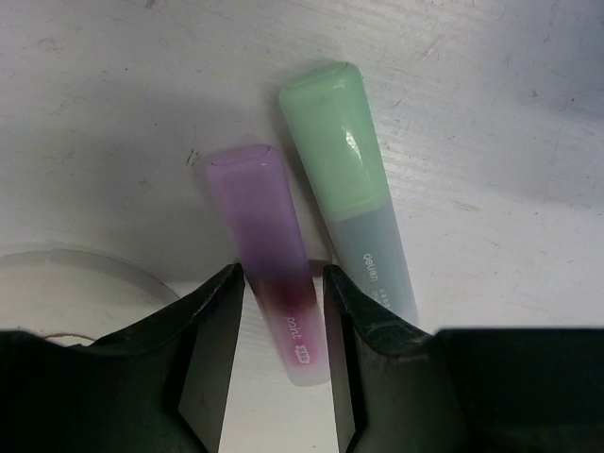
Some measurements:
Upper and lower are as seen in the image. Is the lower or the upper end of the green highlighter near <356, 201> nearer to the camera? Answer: The upper end
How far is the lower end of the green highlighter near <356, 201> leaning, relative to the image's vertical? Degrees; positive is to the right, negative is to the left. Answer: 18
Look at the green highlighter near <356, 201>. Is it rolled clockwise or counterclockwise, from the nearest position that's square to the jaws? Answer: Counterclockwise
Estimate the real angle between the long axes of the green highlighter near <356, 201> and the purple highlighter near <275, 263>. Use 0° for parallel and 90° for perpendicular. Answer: 9°
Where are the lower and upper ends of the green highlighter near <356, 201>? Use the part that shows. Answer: <398, 331> and <314, 69>
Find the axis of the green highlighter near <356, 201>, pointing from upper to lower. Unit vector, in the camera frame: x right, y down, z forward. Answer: [0.34, 0.76, 0.56]
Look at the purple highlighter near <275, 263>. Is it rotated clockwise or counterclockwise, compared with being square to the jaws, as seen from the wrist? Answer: Counterclockwise
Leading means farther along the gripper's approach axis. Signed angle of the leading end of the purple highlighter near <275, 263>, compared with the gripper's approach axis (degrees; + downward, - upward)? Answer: -73
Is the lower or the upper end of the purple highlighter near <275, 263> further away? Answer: The lower end
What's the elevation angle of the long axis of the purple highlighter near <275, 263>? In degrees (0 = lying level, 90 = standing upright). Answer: 1°
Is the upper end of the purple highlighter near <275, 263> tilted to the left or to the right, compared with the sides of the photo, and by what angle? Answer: 18° to the left
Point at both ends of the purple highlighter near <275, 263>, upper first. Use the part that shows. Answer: <238, 146> and <314, 385>
